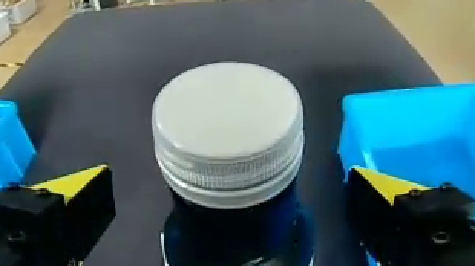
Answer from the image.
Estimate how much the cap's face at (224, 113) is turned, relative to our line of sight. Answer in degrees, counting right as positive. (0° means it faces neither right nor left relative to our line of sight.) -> -4
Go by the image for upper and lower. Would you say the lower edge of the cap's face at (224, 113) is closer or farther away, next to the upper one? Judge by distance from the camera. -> Closer
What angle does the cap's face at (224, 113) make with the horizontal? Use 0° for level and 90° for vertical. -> 5 deg
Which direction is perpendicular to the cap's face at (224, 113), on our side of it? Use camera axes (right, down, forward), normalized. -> [-0.03, -0.66, -0.75]
